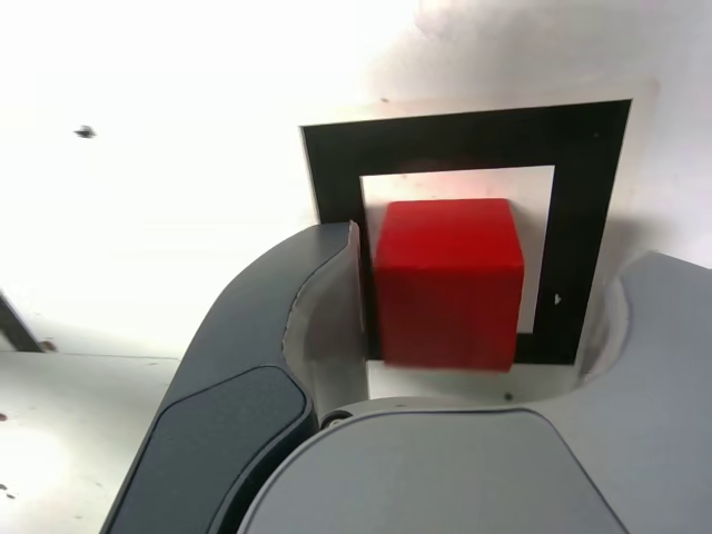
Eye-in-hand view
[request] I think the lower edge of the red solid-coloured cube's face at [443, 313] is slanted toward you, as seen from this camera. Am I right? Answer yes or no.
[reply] No.
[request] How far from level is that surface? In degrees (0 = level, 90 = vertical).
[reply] 7°.
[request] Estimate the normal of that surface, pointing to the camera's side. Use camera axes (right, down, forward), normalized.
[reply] (-0.22, 0.47, -0.85)
